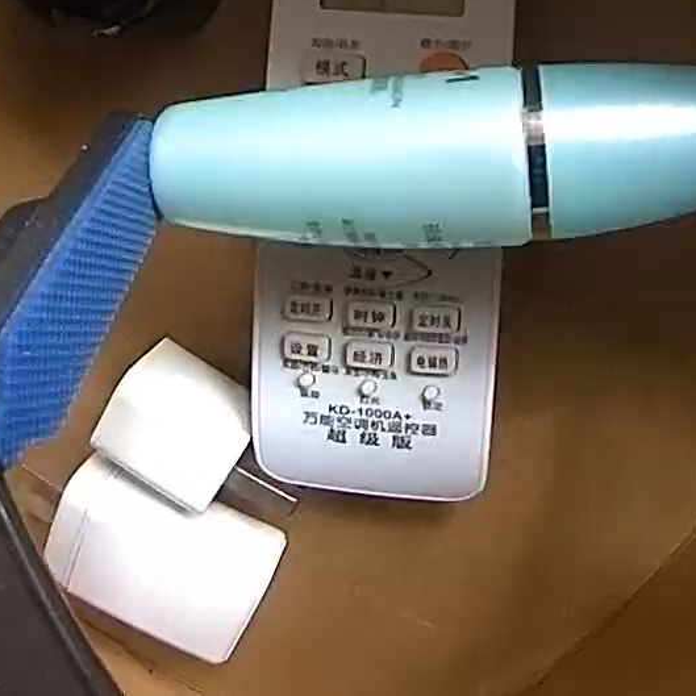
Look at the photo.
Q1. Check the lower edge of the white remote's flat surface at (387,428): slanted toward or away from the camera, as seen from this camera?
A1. away

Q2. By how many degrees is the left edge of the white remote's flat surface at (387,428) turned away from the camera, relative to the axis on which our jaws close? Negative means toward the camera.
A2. 3

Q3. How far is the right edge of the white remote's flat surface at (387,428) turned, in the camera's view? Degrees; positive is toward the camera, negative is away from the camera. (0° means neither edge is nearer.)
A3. 8

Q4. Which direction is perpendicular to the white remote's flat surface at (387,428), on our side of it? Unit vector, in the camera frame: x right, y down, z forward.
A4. [-0.17, 0.33, -0.93]

